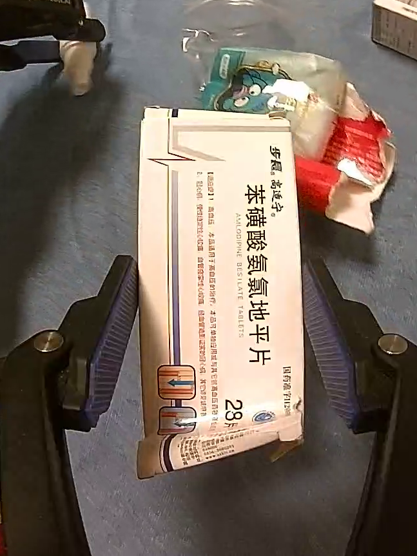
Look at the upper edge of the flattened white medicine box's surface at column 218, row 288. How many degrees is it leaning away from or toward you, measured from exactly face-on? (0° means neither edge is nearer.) 2 degrees toward
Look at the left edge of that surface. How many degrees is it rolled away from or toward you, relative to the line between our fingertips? 4 degrees toward
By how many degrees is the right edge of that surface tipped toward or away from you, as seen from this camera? 5 degrees away
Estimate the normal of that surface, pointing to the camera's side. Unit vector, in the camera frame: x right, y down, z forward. x=0.07, y=0.01, z=-1.00
